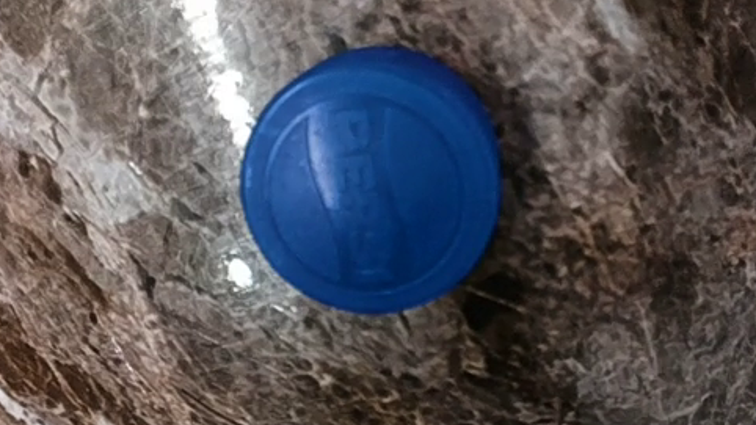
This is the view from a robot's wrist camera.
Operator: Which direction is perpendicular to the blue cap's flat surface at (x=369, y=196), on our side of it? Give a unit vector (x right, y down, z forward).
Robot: [-0.22, 0.26, -0.94]
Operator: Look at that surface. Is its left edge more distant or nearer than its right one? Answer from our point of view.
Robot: more distant
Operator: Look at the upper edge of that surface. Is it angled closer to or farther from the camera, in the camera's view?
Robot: closer
